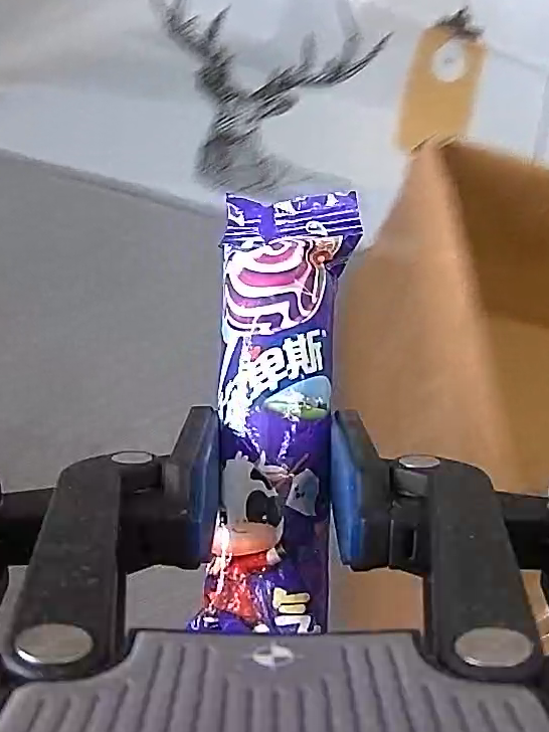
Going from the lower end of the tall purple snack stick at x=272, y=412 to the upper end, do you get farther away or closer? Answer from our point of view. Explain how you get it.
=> Ends: upper x=277, y=188; lower x=268, y=635
Axis, lower to upper (right, down, forward): (0.02, -0.95, 0.33)
Result: Farther away.
